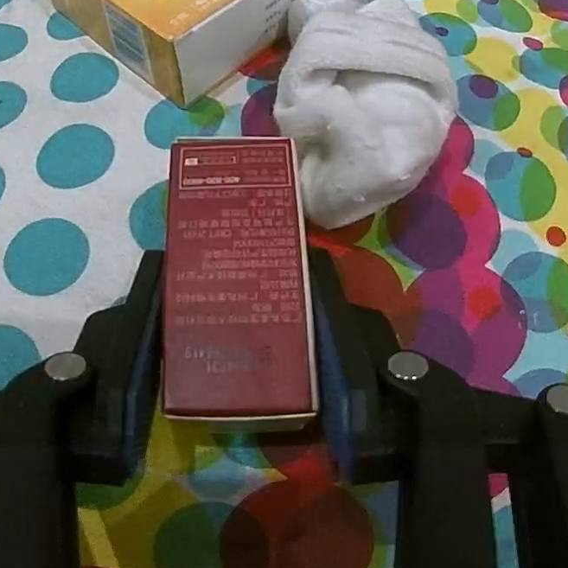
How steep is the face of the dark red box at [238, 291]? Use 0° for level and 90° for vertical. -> 2 degrees
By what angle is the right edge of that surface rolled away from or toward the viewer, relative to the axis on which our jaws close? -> 2 degrees toward
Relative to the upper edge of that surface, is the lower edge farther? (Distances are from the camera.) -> nope
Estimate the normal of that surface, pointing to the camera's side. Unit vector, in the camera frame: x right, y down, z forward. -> (0.05, -0.36, -0.93)
